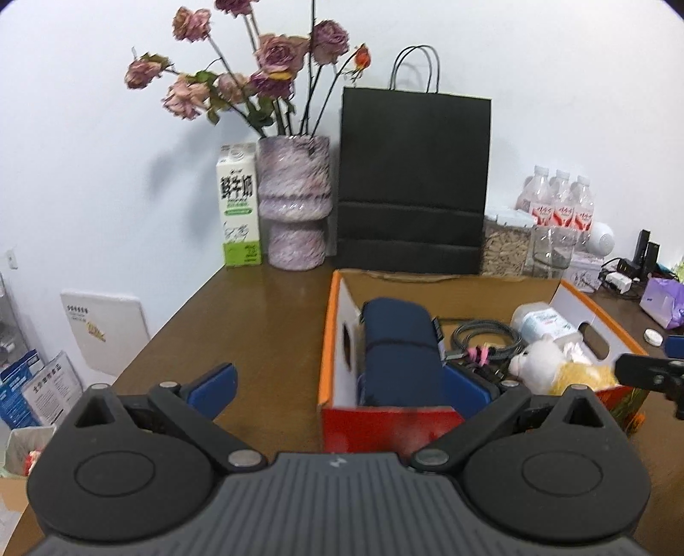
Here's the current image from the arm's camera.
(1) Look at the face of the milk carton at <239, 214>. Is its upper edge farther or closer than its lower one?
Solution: closer
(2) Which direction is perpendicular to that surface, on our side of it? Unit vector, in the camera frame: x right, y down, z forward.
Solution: x=0.16, y=0.37, z=-0.91
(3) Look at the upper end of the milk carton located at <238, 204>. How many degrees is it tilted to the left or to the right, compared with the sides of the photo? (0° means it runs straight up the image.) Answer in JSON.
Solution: {"direction": "left", "degrees": 3}
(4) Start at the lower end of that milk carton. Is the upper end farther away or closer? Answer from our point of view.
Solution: closer
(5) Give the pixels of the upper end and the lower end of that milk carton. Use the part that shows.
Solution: <235, 144> and <243, 265>
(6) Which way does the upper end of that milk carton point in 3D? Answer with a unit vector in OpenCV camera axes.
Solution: x=0.01, y=-0.93, z=-0.37
